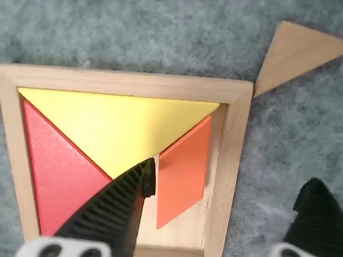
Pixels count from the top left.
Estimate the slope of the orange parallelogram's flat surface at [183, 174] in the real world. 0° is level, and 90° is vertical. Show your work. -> Normal (right, down, forward): x=-0.03, y=0.38, z=-0.92
Up: x=-0.03, y=0.35, z=-0.94
Result: 2°
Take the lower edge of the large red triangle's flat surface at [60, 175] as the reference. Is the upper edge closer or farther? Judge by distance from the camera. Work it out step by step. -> Normal (right, down, forward): x=-0.06, y=0.36, z=-0.93
Result: Closer
